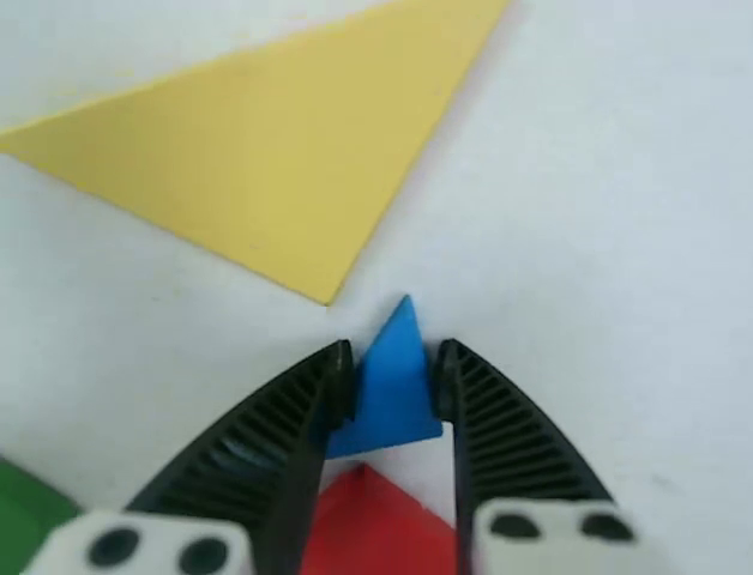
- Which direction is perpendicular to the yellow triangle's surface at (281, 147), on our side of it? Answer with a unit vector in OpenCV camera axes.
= [-0.08, 0.38, -0.92]
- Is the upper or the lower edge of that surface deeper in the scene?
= the lower edge
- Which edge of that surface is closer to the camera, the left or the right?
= the right edge
